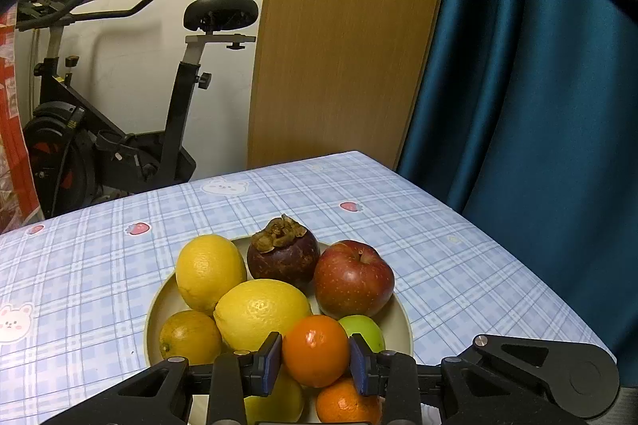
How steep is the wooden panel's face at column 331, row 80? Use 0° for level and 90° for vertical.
89°

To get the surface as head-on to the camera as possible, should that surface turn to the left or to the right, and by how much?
turn it 6° to the left

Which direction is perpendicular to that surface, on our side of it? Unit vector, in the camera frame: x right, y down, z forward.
x=0.06, y=0.54, z=-0.84

